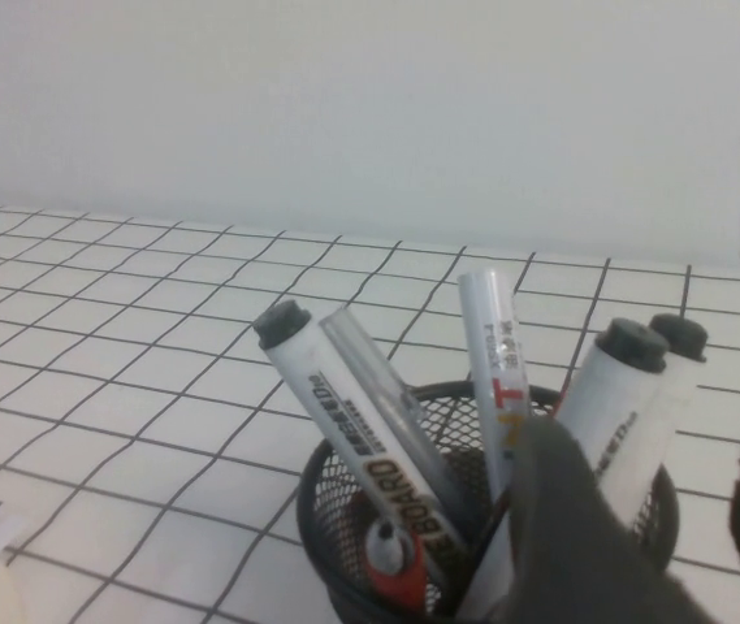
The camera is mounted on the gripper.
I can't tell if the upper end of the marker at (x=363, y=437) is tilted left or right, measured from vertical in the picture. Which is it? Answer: left
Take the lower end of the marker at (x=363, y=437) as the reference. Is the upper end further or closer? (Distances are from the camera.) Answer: closer
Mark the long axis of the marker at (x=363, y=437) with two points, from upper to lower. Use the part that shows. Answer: (x=269, y=308) and (x=462, y=574)
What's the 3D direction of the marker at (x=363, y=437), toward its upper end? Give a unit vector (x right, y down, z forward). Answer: x=-0.54, y=-0.80, z=-0.26
